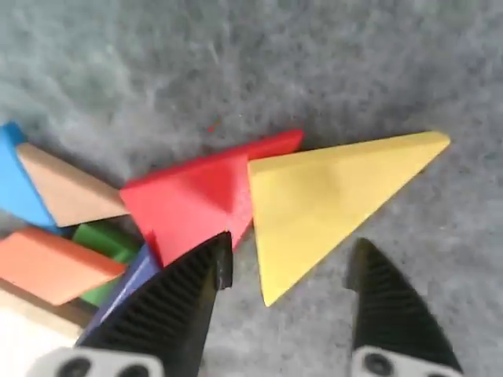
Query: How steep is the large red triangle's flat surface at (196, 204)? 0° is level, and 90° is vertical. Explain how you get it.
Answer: Normal (right, down, forward): x=-0.05, y=0.43, z=-0.90
Up: x=-0.08, y=0.42, z=-0.90
Result: 2 degrees
